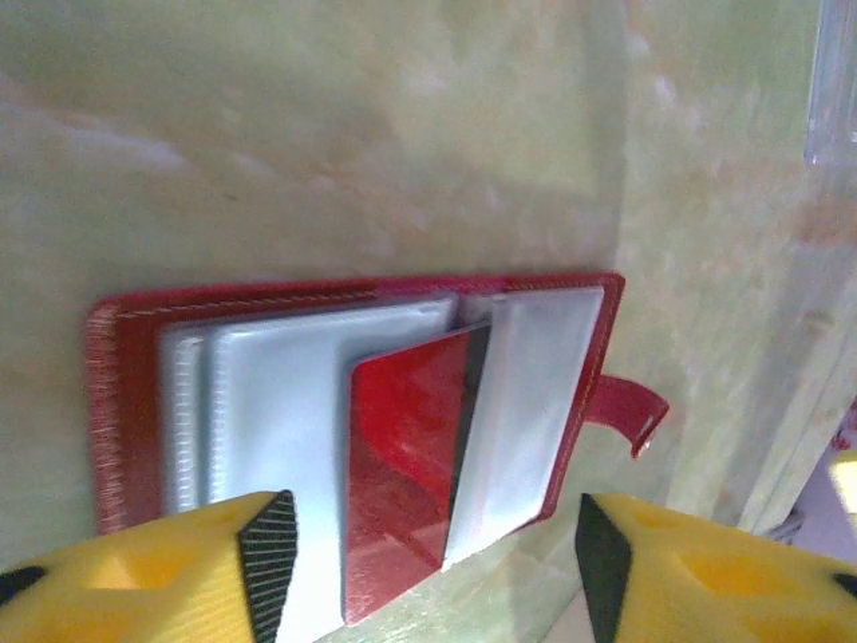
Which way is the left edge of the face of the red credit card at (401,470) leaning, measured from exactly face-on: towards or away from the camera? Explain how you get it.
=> Normal (right, down, forward): (0.61, 0.36, -0.71)
Result: Towards the camera.
